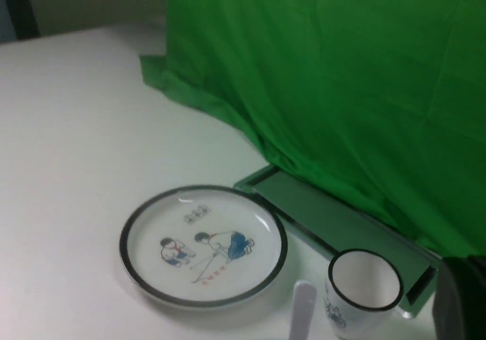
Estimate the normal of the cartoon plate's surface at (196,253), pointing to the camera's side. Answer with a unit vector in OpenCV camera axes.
[0.08, -0.77, -0.63]
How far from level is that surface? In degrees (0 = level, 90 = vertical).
0 degrees
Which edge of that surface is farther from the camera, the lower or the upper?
upper
